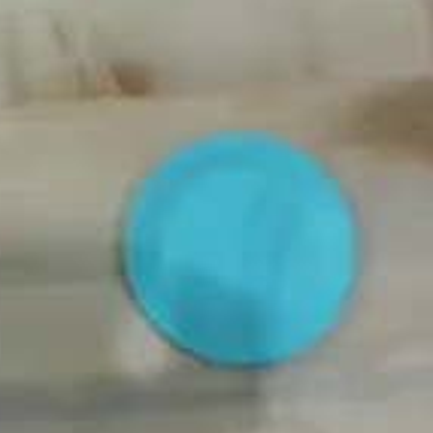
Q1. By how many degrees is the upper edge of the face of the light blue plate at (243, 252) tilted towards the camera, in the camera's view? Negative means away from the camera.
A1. -4

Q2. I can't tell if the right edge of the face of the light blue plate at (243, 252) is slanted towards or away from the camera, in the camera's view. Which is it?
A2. Away.

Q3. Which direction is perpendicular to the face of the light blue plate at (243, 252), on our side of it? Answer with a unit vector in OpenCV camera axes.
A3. [0.23, -0.10, -0.97]

